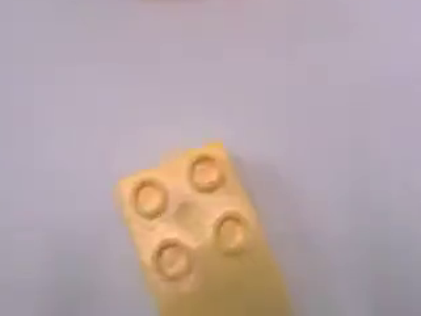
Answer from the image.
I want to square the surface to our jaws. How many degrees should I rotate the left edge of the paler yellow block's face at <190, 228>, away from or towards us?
turn it 1 degree towards us

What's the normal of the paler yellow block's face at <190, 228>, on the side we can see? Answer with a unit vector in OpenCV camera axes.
(0.02, -0.17, -0.98)

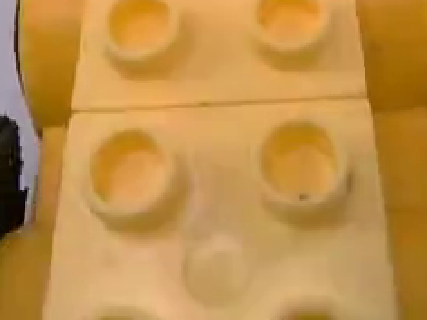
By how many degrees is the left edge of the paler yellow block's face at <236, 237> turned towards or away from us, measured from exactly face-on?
4 degrees away from us

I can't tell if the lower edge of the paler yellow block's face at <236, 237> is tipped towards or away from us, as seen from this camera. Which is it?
towards us

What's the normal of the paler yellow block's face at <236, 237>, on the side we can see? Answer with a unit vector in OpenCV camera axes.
(-0.10, -0.34, -0.94)

